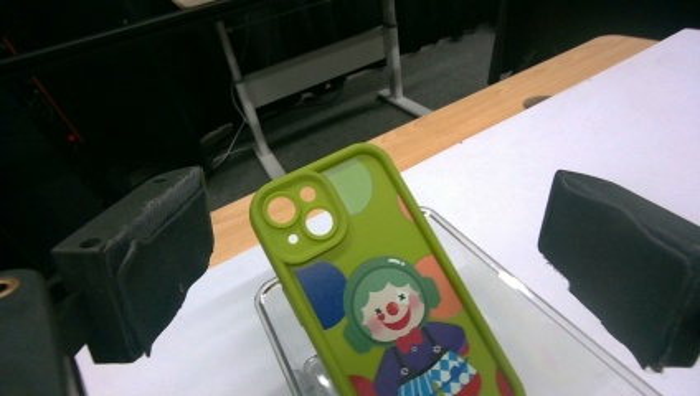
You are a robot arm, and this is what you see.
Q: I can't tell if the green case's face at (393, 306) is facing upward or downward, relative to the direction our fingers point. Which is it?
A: Up
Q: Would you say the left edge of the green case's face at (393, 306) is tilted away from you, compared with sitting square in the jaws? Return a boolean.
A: False
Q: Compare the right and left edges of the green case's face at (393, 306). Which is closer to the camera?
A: Left
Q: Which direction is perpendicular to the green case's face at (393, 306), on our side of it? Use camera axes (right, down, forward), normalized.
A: x=0.15, y=-0.25, z=-0.96
